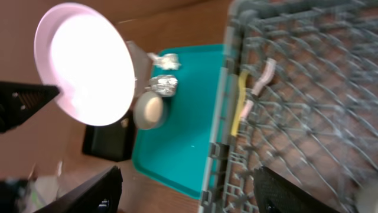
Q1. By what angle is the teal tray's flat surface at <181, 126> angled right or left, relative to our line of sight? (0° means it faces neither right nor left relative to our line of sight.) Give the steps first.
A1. Normal (right, down, forward): x=-0.56, y=-0.21, z=-0.80
Result: left by 37°

